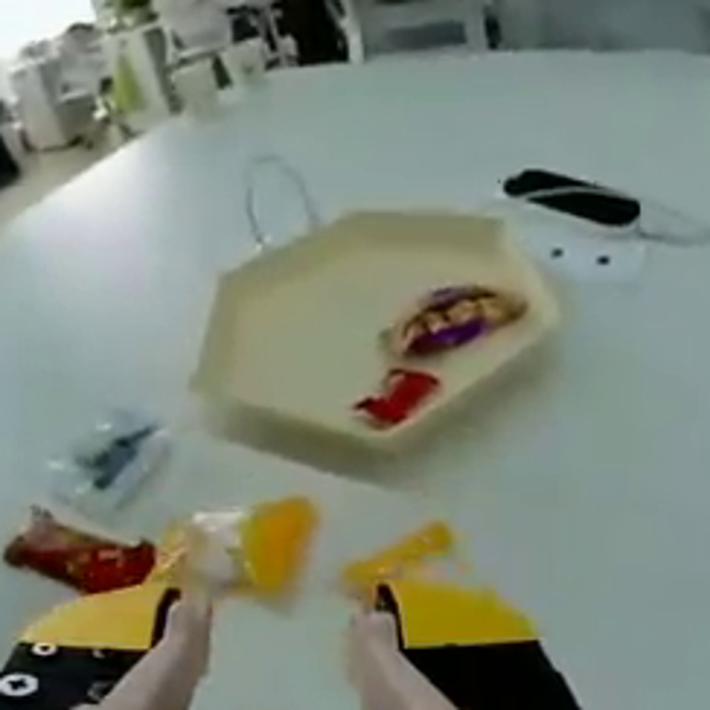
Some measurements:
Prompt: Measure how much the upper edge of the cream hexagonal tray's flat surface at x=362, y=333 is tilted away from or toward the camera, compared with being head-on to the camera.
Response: 51° away

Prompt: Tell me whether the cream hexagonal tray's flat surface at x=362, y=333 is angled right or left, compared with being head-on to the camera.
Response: Left

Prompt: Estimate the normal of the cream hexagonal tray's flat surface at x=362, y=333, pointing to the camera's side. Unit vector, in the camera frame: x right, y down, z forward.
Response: (-0.22, -0.74, -0.63)

